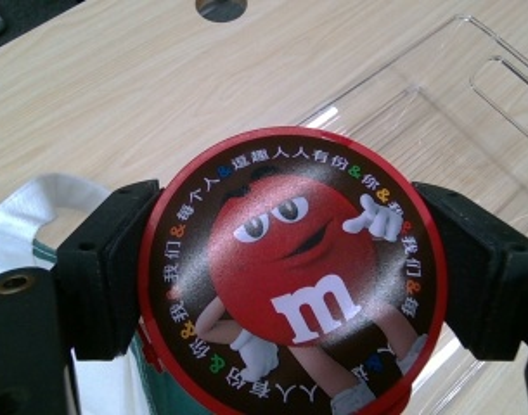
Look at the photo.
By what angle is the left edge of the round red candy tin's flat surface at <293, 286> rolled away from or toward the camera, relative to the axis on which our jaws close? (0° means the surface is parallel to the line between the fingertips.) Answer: 0 degrees
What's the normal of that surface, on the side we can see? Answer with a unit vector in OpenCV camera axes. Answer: [0.01, -0.23, -0.97]
